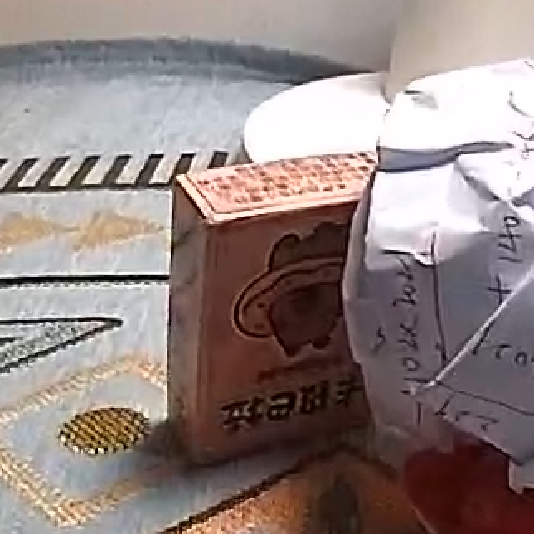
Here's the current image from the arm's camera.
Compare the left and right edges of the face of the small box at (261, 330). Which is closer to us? Left
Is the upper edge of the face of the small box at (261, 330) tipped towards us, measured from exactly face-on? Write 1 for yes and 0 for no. 1
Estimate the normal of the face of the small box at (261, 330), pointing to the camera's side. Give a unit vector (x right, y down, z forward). [0.37, 0.50, -0.78]
